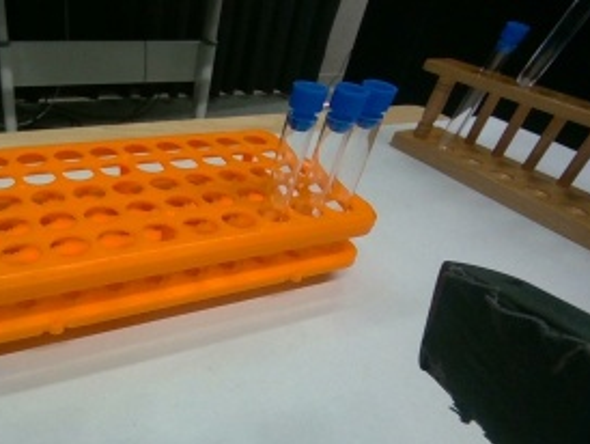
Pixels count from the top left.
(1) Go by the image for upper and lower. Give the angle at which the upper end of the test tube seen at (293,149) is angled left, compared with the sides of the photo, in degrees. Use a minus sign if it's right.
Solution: -14
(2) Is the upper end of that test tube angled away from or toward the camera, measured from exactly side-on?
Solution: toward
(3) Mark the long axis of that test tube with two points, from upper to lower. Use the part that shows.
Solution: (310,81) and (277,211)
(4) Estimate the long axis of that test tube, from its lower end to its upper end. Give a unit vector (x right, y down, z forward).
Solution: (0.21, -0.77, -0.60)
